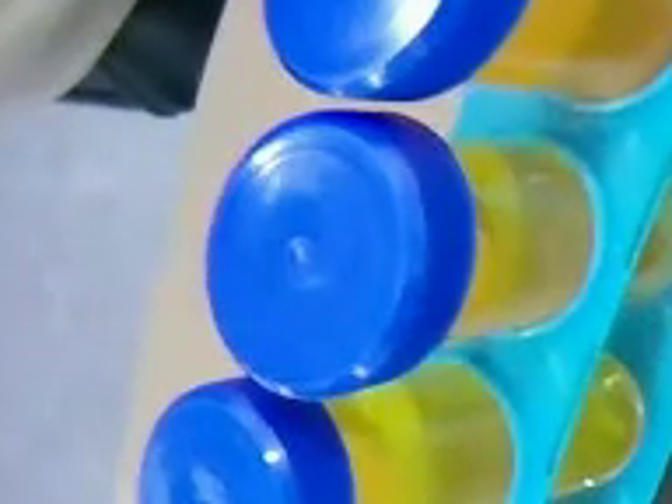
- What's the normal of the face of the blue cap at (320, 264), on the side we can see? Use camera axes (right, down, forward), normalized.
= [-0.57, 0.10, -0.82]
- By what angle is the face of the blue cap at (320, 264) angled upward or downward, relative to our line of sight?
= Downward by 8°.
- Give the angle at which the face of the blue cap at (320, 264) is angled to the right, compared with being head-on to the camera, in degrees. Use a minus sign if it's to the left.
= -36
